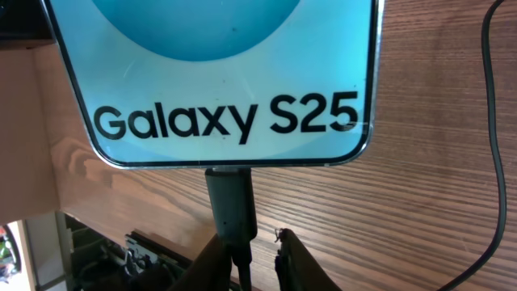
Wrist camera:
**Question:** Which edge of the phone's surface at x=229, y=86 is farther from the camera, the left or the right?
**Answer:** Left

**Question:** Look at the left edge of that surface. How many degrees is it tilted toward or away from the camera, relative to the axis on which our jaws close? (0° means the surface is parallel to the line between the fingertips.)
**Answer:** 7° away

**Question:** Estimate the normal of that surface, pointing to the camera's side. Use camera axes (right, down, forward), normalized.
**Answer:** [-0.11, 0.34, -0.93]

